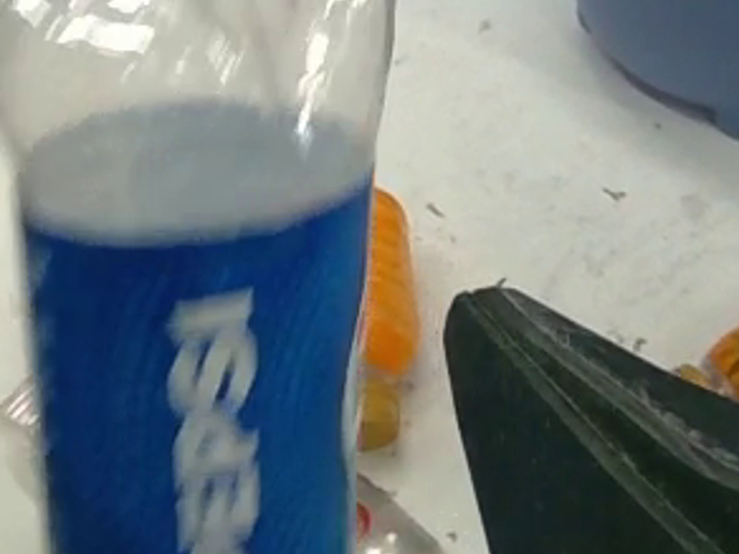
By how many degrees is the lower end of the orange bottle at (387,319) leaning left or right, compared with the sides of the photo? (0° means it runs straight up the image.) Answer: 3° left.
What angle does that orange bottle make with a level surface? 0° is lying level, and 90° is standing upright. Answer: 16°.
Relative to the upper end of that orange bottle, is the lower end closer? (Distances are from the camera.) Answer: Yes.
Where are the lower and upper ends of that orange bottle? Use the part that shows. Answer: (381,450) and (393,191)
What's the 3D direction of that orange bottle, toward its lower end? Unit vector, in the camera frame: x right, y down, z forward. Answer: [-0.06, 0.92, -0.38]
